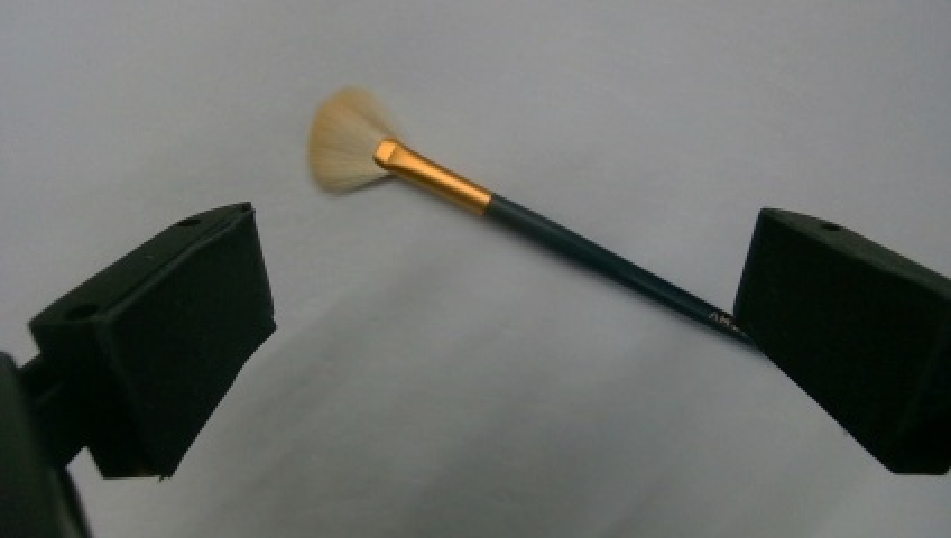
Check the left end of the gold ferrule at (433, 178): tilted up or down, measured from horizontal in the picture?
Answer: up
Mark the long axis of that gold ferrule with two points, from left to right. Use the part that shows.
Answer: (376, 149) and (487, 205)
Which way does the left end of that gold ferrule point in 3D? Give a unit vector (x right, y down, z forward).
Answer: x=-0.89, y=-0.46, z=0.02
